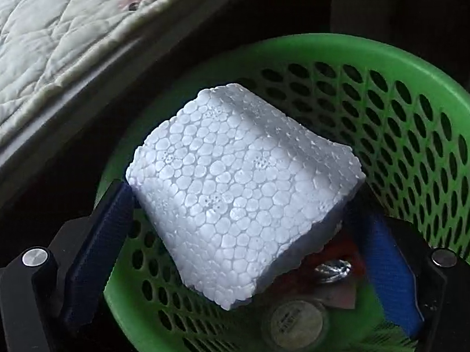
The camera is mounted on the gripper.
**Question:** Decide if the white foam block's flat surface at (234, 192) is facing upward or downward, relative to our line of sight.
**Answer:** up

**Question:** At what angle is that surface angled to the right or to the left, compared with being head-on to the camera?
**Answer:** left by 15°

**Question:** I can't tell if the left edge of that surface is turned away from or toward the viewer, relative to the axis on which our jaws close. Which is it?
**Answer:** away

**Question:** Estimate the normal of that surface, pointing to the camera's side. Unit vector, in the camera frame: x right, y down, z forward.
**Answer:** (-0.24, -0.37, -0.90)

